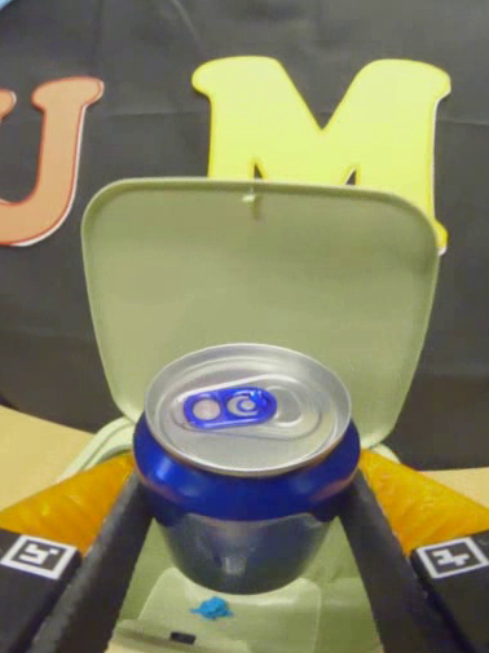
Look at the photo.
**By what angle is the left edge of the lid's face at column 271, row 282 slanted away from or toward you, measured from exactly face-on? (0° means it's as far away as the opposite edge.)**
7 degrees away

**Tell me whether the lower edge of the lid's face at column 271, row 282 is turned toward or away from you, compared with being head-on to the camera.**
away

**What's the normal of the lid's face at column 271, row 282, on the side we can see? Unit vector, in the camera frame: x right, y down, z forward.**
[-0.17, 0.47, -0.87]

